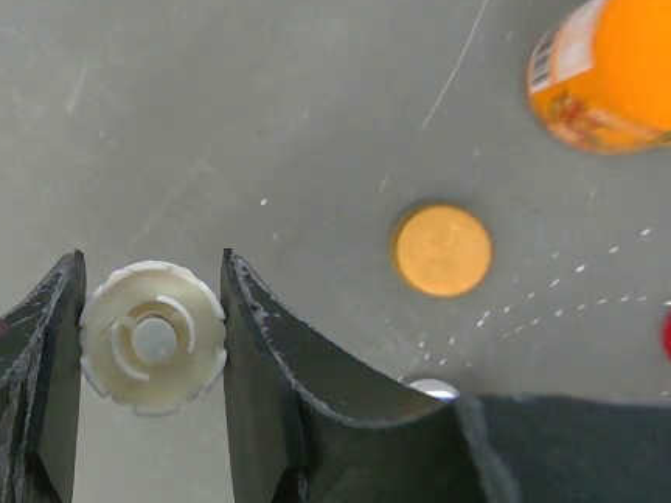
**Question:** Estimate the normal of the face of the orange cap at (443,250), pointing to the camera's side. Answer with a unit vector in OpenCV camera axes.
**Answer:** (0.12, 0.04, -0.99)

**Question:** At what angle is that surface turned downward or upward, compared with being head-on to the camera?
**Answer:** 2 deg downward

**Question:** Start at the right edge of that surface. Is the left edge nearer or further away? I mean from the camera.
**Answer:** Nearer

